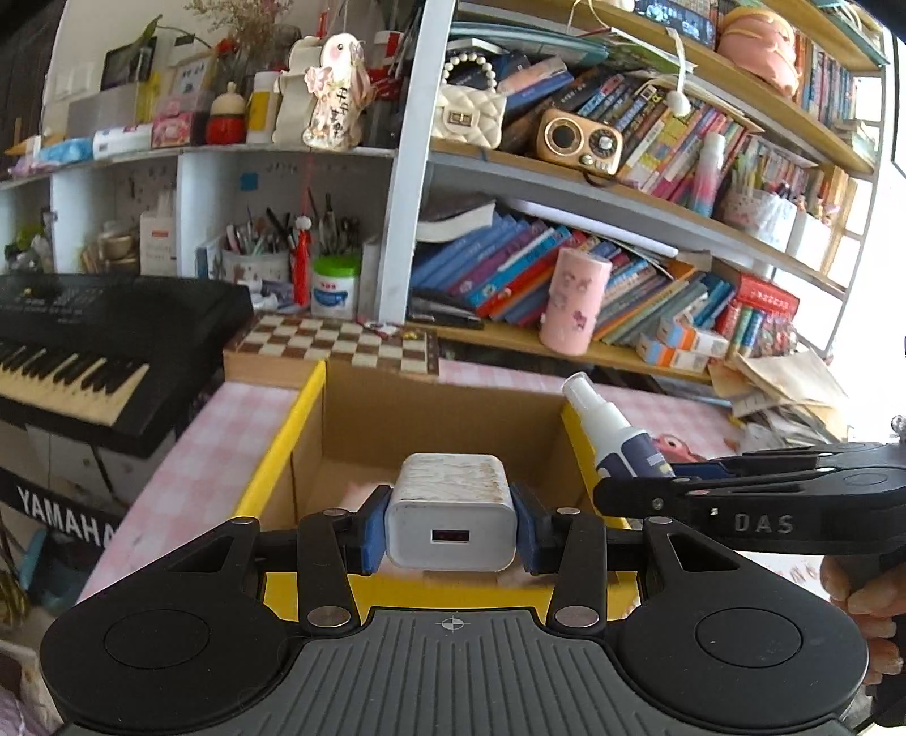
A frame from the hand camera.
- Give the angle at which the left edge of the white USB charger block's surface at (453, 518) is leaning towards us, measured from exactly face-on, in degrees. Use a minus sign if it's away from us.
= -3
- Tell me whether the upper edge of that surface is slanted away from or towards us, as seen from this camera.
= towards
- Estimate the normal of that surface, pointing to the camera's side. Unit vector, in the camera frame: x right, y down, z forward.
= [-0.05, 0.16, -0.99]
